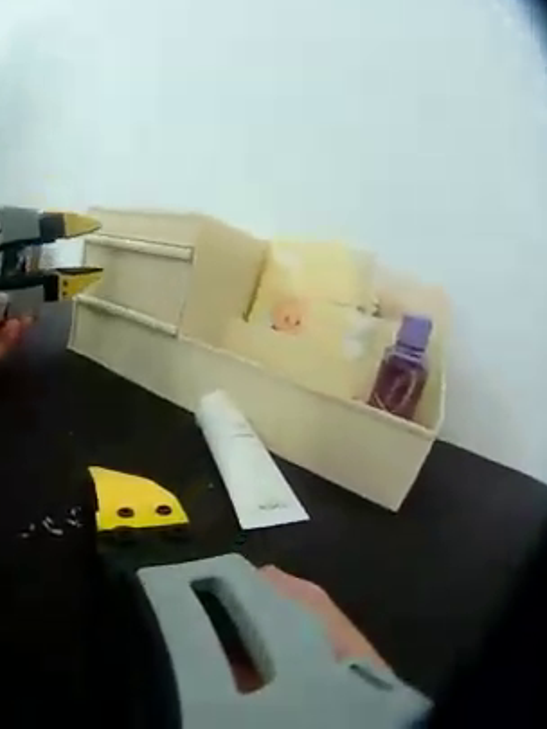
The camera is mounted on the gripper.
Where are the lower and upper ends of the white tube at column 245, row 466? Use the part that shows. column 280, row 537 and column 204, row 395
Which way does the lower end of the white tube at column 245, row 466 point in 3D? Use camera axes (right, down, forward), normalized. [0.53, 0.53, -0.66]
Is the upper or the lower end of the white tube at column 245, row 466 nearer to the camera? the lower end
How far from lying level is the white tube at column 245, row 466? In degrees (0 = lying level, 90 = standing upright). 13 deg
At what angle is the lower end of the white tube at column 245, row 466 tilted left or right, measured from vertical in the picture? 28 deg right
